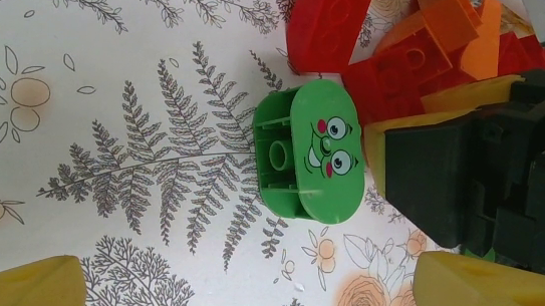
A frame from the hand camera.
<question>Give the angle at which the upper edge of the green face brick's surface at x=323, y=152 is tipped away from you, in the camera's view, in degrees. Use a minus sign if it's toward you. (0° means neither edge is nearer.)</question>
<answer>5</answer>
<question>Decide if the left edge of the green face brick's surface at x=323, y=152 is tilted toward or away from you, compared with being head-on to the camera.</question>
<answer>toward</answer>
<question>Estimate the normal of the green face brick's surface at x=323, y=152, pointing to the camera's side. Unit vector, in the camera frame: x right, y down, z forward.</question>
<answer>x=0.55, y=-0.06, z=-0.83</answer>
